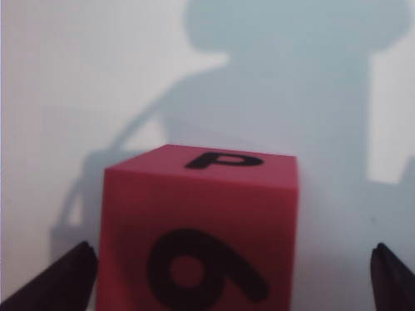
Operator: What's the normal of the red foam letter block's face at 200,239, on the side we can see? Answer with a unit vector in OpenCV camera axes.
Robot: [-0.21, 0.13, -0.97]
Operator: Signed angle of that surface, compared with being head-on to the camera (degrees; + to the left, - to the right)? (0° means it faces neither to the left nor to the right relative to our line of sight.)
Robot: 13
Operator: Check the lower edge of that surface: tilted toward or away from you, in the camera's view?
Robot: Away.
